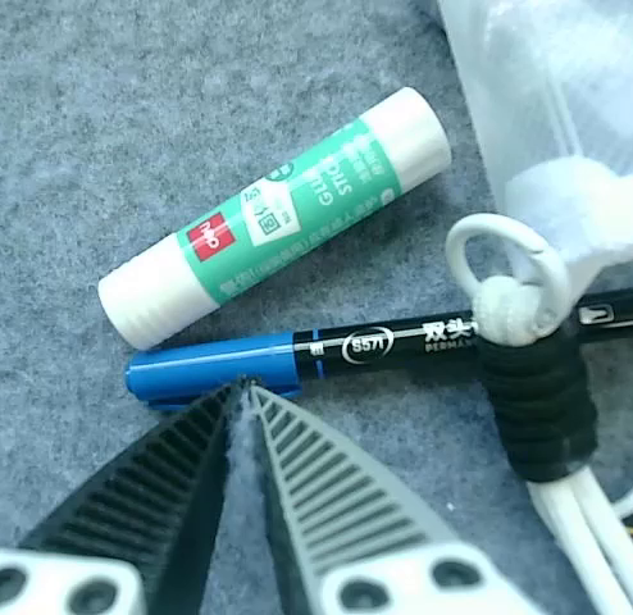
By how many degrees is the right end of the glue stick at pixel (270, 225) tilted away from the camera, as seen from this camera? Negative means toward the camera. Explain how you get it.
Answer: Ends: right (436, 117); left (114, 326)
Axis, left to right (right, down, forward): x=0.85, y=-0.53, z=-0.04
Result: -2
